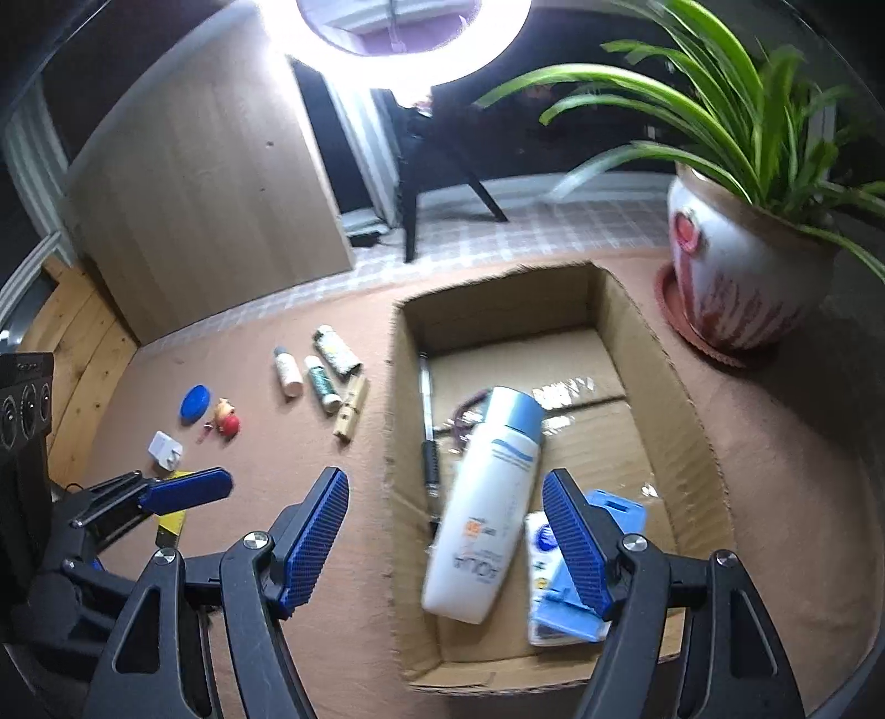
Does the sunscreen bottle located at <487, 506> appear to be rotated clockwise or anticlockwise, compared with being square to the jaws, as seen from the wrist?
Clockwise

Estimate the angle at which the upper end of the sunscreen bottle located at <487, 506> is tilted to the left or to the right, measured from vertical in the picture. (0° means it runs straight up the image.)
Right by 17°

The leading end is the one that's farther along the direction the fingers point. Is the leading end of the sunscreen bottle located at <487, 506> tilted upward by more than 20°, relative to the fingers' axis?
Yes

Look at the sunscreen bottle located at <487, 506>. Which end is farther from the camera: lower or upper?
Upper

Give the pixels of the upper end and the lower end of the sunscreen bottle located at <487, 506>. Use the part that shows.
<519, 390> and <449, 619>

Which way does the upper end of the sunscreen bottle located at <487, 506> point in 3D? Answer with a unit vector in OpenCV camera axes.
x=0.32, y=-0.77, z=0.55

